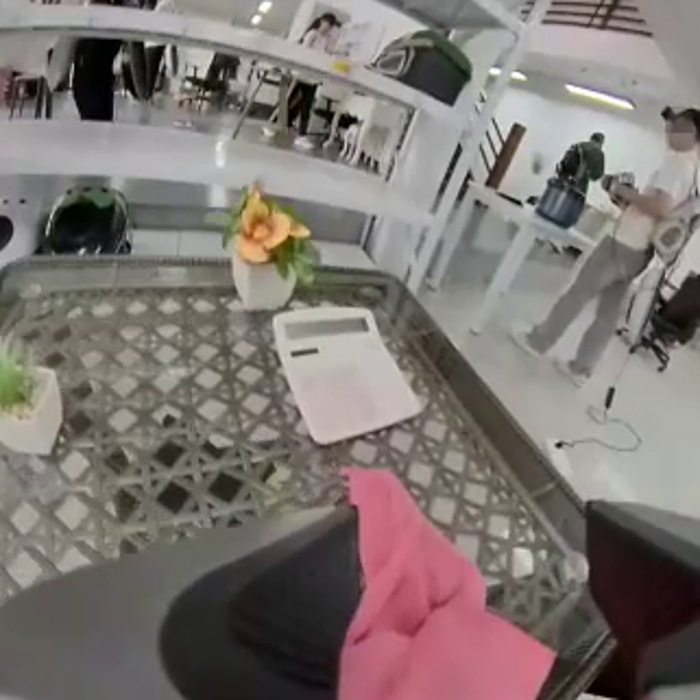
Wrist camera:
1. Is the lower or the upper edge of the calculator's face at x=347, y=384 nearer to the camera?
Lower.
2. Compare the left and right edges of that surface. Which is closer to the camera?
Left.
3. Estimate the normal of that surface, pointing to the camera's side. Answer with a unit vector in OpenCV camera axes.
(0.25, -0.65, -0.72)
